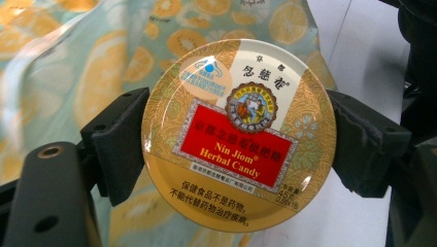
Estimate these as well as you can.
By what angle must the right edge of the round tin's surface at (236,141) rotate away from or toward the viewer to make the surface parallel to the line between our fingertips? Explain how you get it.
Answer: Normal (right, down, forward): (0.00, 0.06, -1.00)
Line between the fingertips: (1.00, 0.00, 0.00)
Result: 0 degrees
